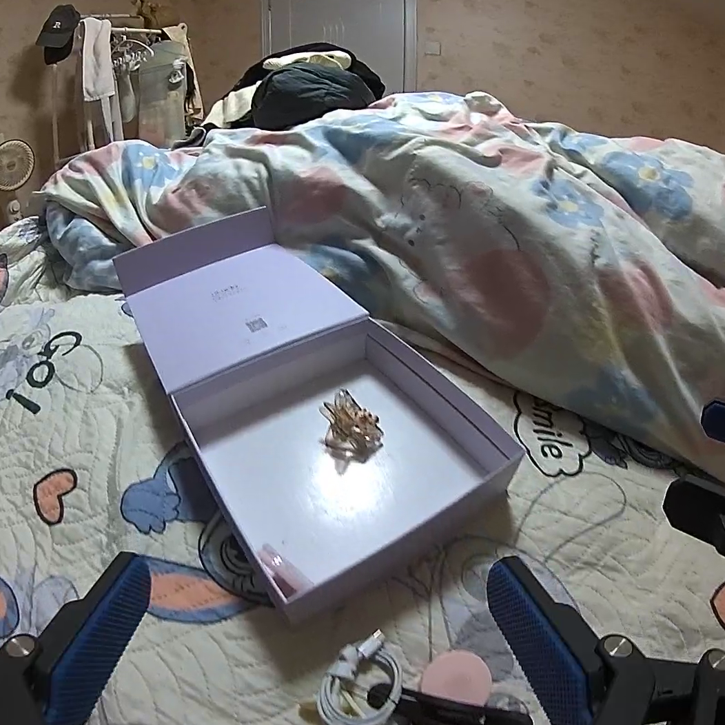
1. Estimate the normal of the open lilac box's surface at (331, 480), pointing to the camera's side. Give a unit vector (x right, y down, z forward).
(0.05, -0.76, -0.65)
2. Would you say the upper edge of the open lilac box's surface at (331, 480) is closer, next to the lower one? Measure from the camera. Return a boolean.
False
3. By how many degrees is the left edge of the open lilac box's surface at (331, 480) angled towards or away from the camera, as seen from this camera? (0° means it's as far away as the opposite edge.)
0°
